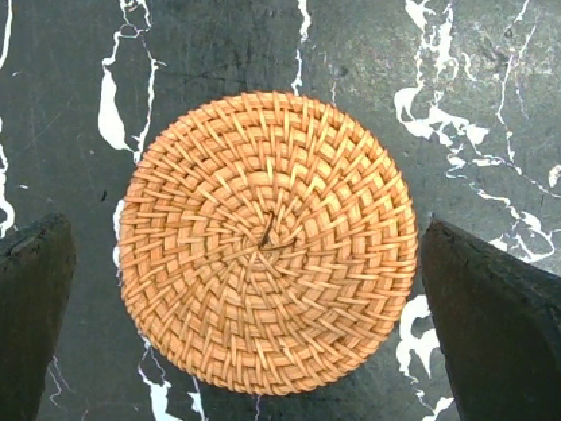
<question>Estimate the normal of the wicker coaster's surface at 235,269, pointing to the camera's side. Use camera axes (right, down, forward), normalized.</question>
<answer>[-0.05, 0.13, -0.99]</answer>
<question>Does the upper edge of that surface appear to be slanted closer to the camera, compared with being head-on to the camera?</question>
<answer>Yep</answer>
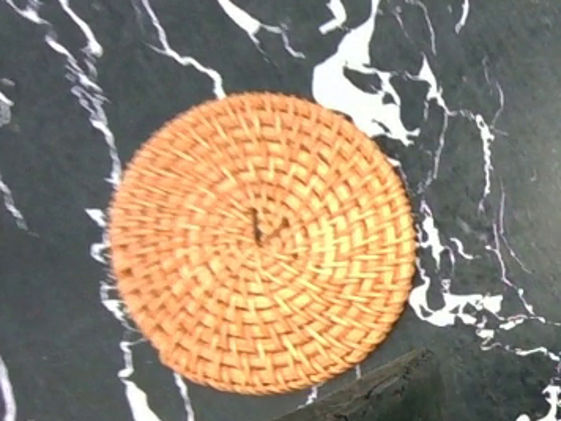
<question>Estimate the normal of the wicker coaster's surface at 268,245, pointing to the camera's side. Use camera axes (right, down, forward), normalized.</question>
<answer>[-0.43, -0.11, -0.90]</answer>
